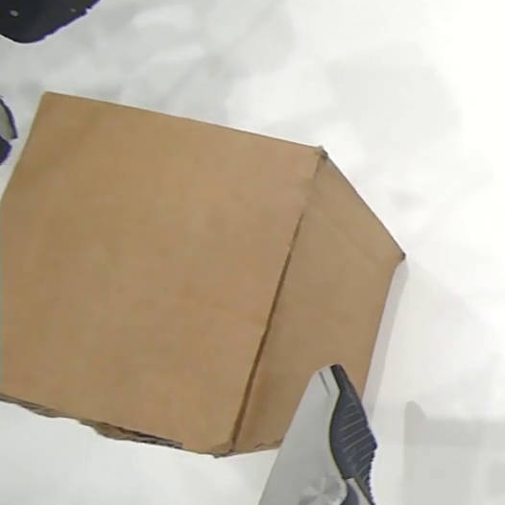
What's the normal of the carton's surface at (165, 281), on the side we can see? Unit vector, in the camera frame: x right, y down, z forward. x=-0.47, y=-0.29, z=-0.83
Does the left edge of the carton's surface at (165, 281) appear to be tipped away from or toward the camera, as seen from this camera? Away
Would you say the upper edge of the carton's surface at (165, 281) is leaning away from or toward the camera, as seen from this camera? Away
